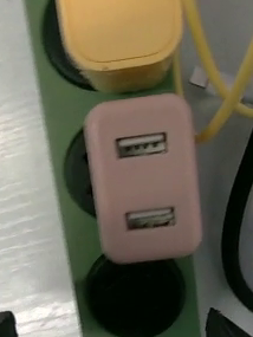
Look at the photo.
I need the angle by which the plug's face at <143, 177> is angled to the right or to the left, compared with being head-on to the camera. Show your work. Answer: Normal (right, down, forward): x=0.00, y=0.06, z=-1.00
Result: 2 deg right
